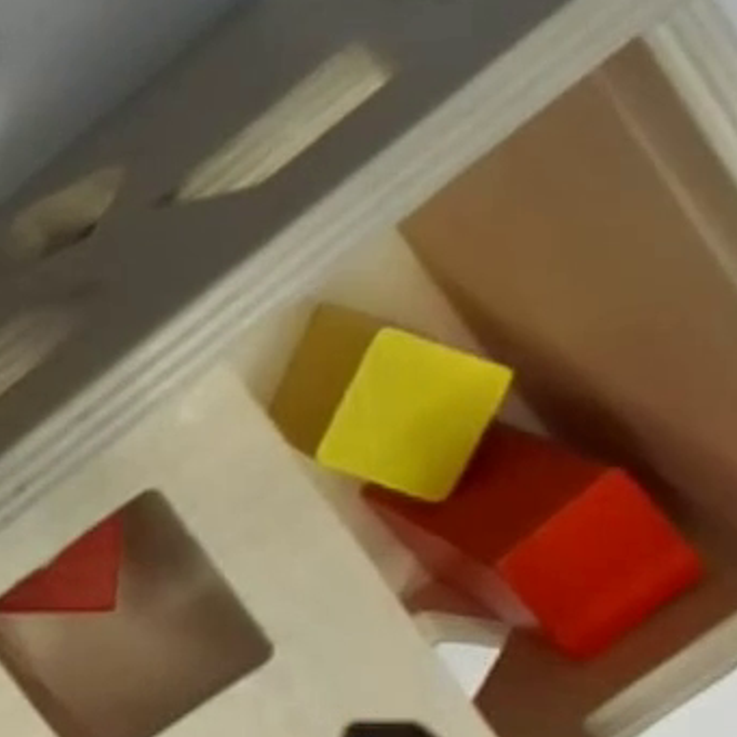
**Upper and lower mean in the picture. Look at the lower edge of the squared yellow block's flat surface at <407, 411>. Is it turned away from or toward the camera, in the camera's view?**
Away

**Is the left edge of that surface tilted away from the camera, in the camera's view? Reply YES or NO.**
NO

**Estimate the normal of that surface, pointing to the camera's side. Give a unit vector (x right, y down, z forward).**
[0.39, 0.26, -0.88]

